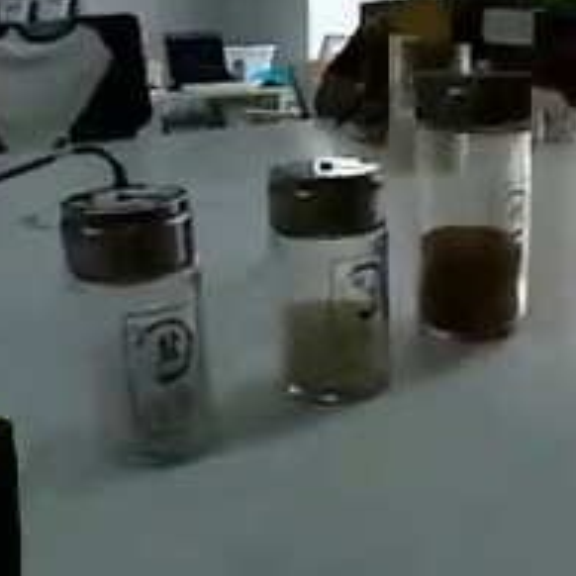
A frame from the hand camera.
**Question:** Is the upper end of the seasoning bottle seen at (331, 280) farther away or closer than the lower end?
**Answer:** closer

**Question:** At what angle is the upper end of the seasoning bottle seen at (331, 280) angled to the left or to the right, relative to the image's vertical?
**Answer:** 4 degrees to the left

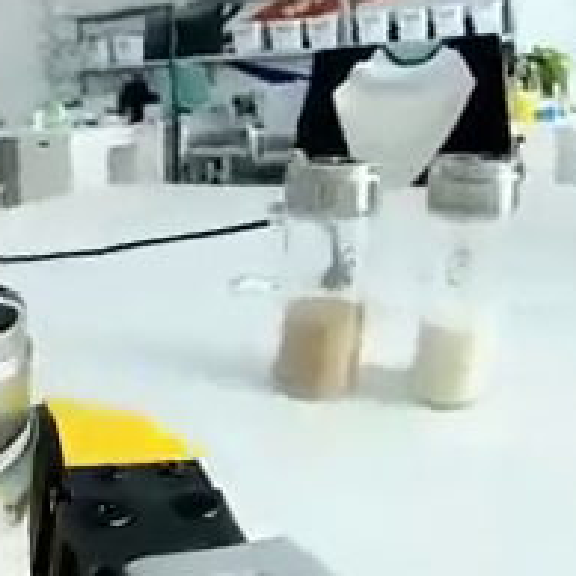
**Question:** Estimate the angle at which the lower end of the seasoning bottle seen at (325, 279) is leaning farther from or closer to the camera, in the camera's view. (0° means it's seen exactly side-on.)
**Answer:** 15 degrees farther from the camera

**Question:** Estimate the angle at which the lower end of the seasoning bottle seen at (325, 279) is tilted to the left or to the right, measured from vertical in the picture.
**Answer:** 3 degrees to the left

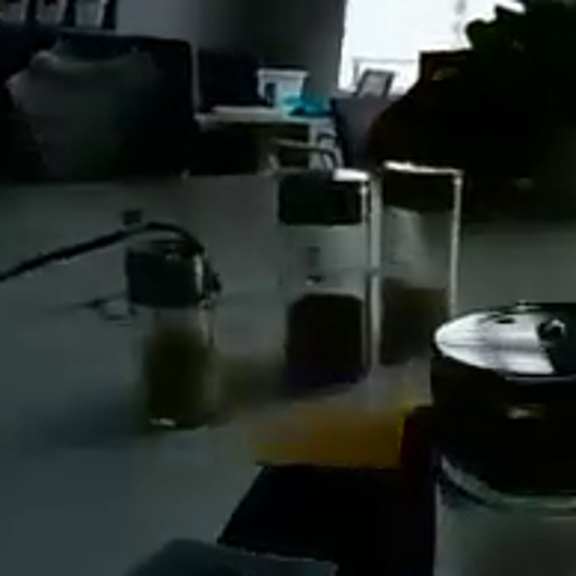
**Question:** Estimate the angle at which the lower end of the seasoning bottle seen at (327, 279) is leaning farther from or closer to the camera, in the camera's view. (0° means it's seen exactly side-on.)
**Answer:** 18 degrees farther from the camera

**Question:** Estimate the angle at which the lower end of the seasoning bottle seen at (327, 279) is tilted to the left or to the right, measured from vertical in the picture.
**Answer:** 0 degrees

